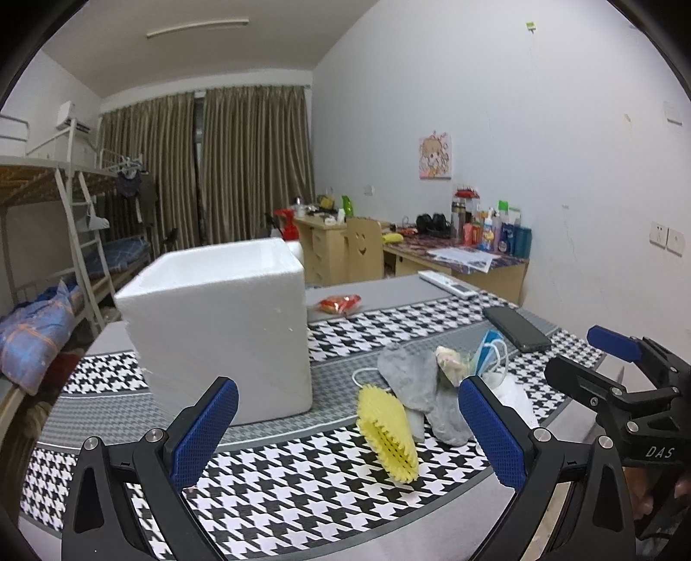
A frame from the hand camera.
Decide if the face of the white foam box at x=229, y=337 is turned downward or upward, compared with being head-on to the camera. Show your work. Normal (right, down, forward): x=0.36, y=0.30, z=-0.89
Result: down
